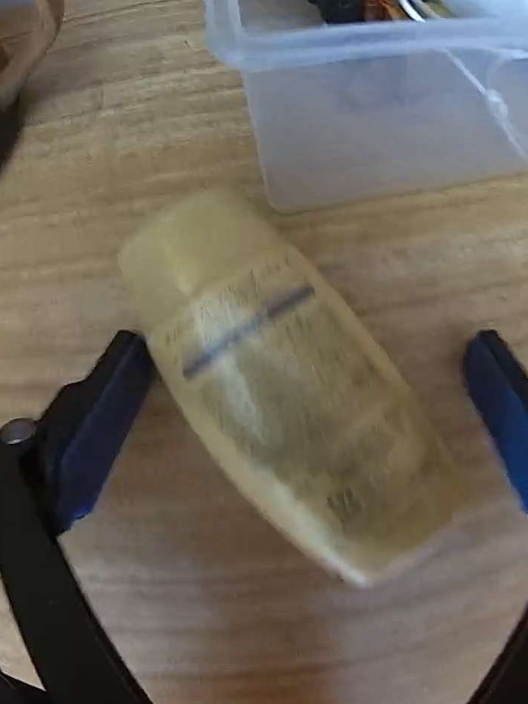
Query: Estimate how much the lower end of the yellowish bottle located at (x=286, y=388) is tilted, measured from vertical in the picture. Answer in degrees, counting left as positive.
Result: -36
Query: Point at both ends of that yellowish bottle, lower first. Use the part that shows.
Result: (x=417, y=555) and (x=168, y=209)
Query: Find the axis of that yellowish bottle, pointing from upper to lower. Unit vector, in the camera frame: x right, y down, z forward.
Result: [0.56, 0.82, -0.12]
